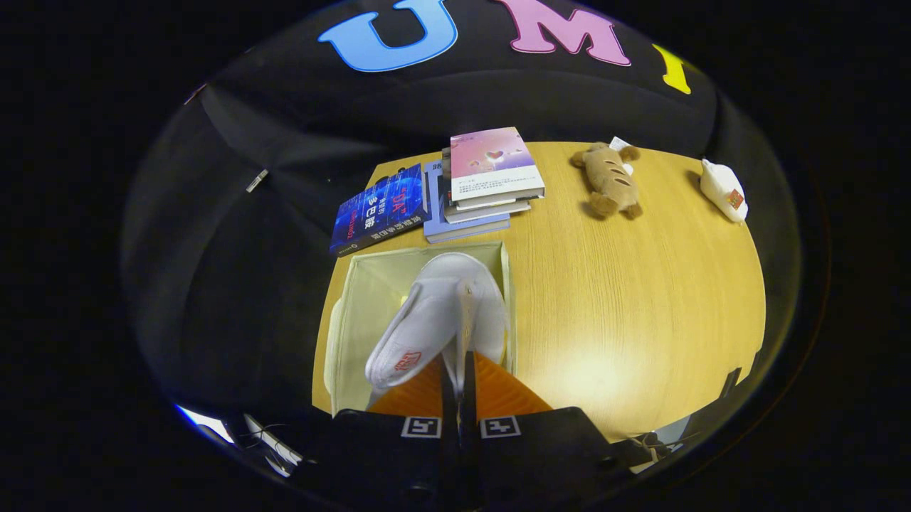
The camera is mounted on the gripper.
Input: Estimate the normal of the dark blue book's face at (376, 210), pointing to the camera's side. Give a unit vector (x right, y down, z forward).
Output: x=-0.40, y=-0.40, z=-0.82
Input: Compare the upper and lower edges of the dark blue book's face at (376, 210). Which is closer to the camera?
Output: The lower edge.
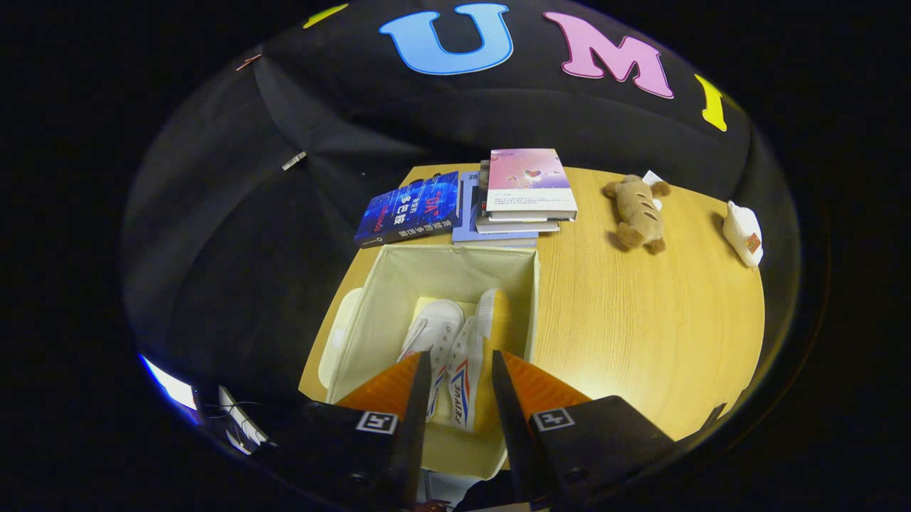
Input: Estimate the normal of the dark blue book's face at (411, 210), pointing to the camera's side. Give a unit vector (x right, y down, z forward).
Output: x=-0.37, y=-0.52, z=-0.77
